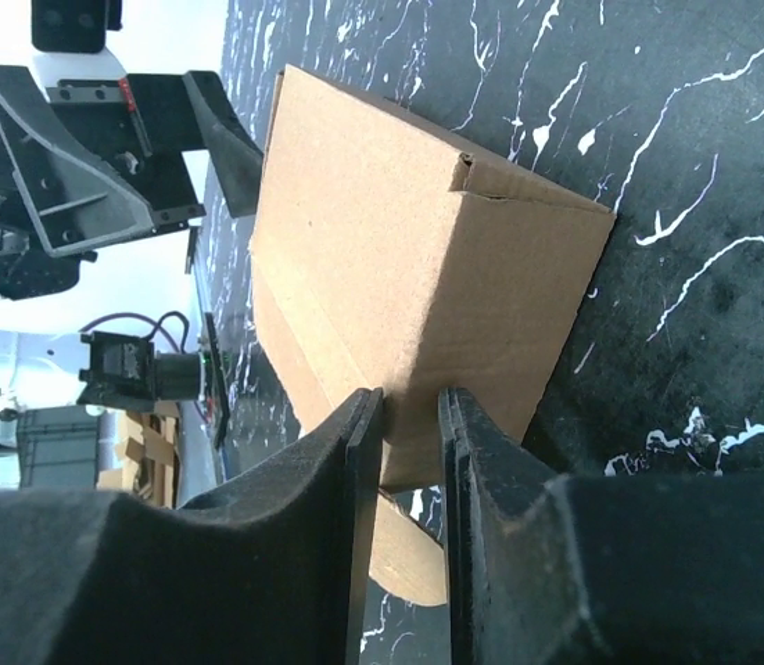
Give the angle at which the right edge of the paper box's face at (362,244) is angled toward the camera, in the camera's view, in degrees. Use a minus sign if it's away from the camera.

66

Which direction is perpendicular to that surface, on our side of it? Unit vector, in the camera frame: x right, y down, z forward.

[-0.89, -0.04, -0.45]

